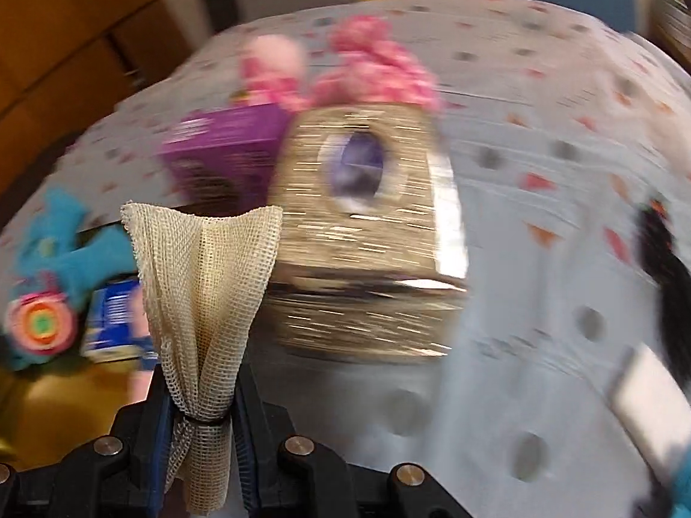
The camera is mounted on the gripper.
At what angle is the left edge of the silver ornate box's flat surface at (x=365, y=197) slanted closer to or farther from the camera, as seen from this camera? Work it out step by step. Normal (right, down, forward): [-0.09, -0.58, -0.81]
Result: farther from the camera by 5 degrees
